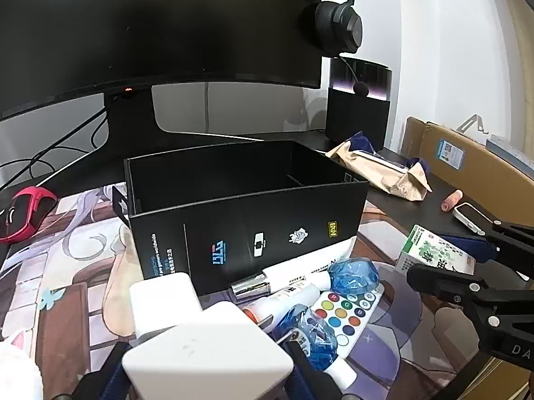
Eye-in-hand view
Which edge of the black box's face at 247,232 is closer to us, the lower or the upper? upper
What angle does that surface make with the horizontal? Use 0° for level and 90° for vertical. 89 degrees
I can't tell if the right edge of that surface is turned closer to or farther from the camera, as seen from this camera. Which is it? farther
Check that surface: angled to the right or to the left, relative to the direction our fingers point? right
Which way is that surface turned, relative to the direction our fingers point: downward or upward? down
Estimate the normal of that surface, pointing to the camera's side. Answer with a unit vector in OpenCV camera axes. (0.45, 0.41, -0.80)
